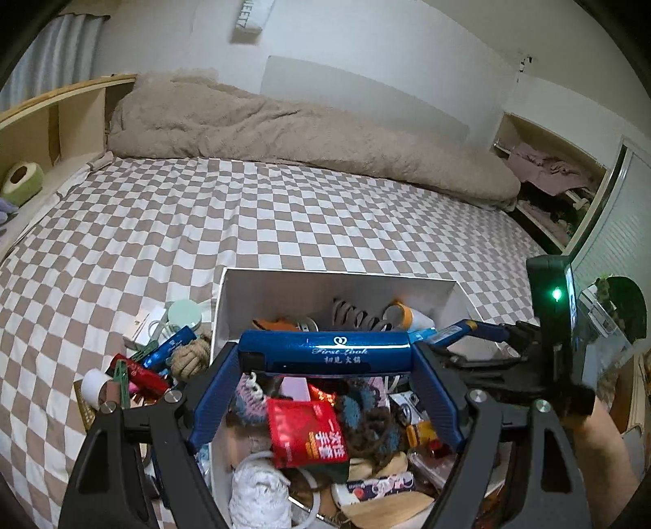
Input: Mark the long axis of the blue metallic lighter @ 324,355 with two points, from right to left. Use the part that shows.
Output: 411,353 and 237,350
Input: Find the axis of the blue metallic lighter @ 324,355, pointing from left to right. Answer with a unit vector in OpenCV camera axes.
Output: x=1.00, y=0.01, z=-0.03
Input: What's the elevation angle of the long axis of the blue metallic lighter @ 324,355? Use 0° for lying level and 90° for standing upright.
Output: 14 deg.
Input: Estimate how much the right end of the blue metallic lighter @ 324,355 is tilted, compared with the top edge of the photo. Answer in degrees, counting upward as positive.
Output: -1
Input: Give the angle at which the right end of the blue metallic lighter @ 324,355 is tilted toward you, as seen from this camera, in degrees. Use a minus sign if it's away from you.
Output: 2
